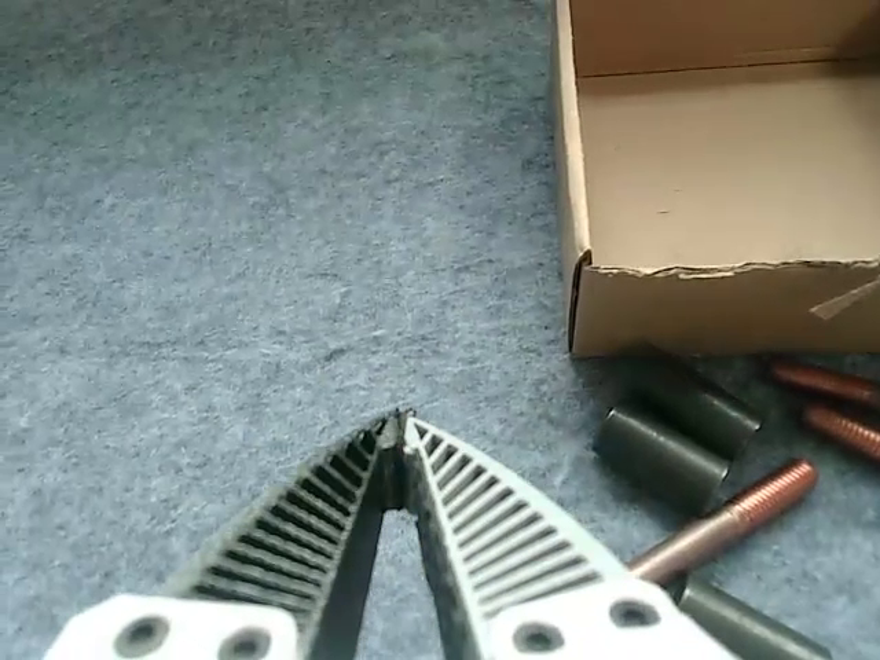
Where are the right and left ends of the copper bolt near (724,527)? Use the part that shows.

(815,470) and (637,580)

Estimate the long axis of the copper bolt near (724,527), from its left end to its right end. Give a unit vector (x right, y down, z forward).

(0.88, -0.43, 0.20)

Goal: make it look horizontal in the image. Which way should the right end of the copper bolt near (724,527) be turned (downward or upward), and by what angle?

turn it downward by 32°

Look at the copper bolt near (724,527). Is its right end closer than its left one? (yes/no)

no

